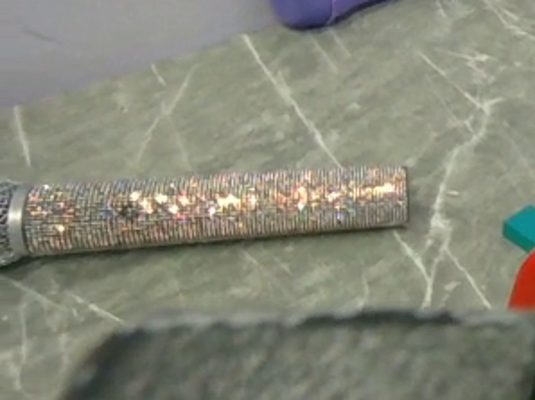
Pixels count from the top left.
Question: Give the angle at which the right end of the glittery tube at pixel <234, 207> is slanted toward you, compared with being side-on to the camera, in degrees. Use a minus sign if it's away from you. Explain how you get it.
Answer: Ends: right <407, 192>; left <11, 228>
Axis, left to right (right, down, forward): [1.00, -0.06, -0.07]
Result: 6

